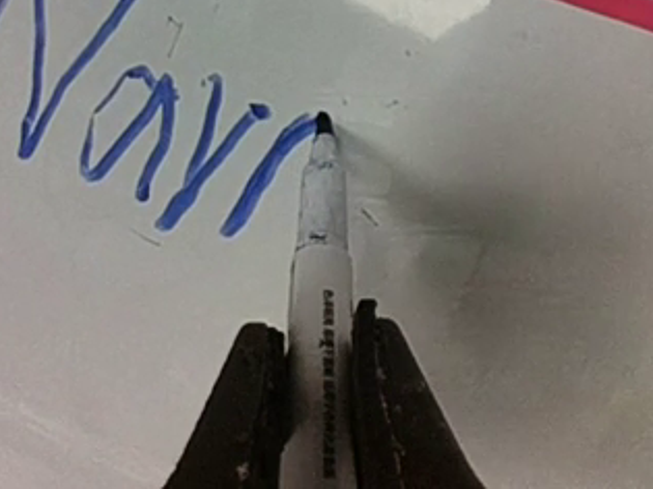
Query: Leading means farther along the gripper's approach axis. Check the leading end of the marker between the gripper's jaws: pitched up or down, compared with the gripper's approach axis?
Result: Down.
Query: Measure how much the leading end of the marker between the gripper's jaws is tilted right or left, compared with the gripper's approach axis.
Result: Right by 1 degree.
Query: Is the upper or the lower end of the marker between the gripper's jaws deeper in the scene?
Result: The upper end.
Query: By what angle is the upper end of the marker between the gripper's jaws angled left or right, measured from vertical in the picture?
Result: 0 degrees.
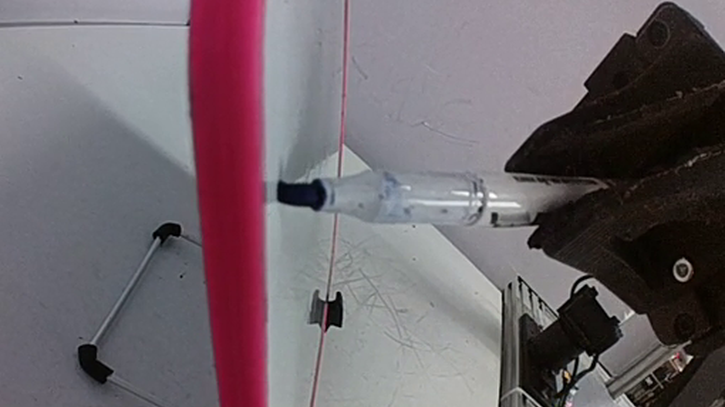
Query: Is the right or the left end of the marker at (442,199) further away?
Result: The right end.
